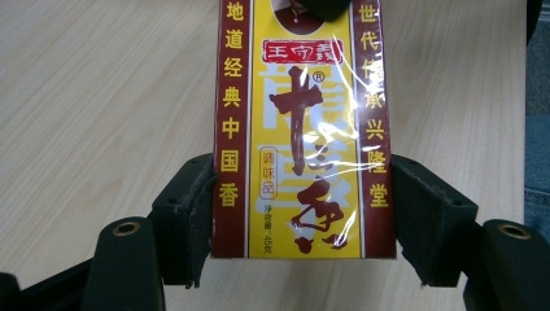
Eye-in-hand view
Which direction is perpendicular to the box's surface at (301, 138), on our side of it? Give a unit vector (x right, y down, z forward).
(-0.02, -0.22, -0.97)
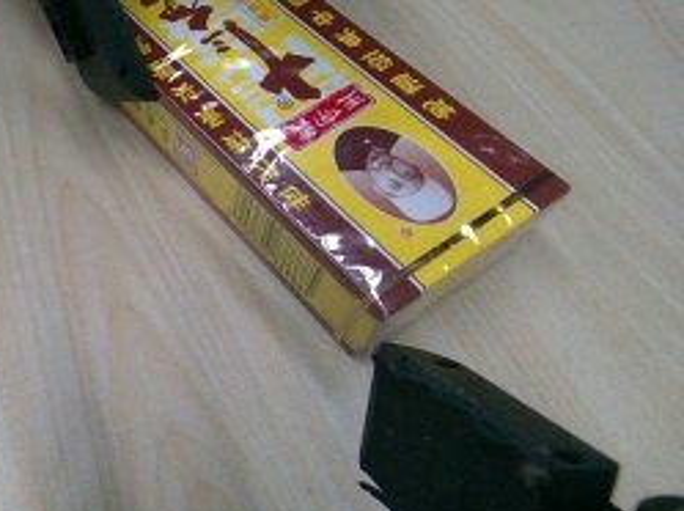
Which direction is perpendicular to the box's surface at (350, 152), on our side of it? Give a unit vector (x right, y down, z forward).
(0.25, -0.51, -0.82)
